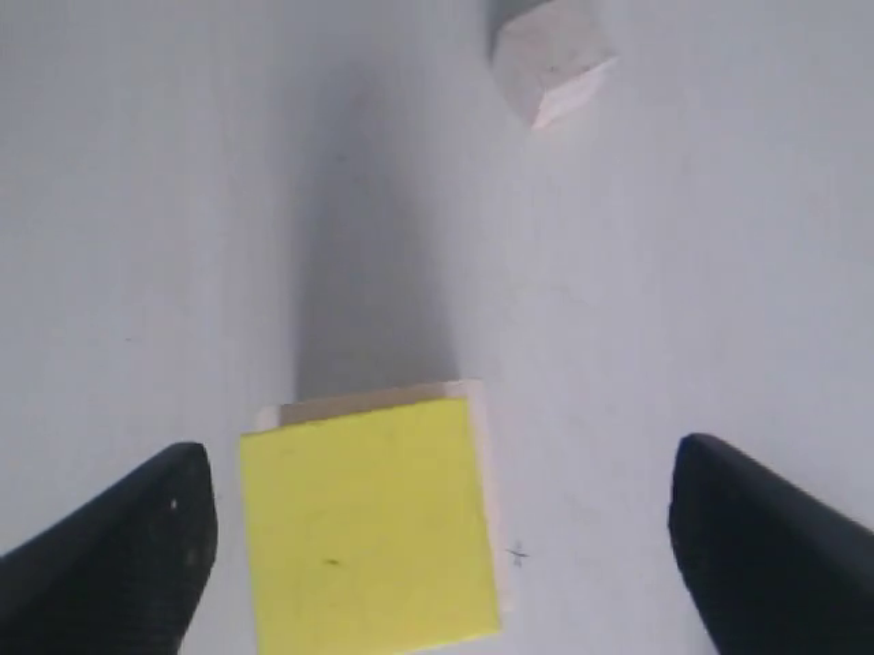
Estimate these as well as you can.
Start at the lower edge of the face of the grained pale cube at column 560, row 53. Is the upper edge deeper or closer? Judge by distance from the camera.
Deeper
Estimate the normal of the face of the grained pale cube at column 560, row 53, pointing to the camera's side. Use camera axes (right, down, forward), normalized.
x=0.00, y=-0.17, z=-0.99
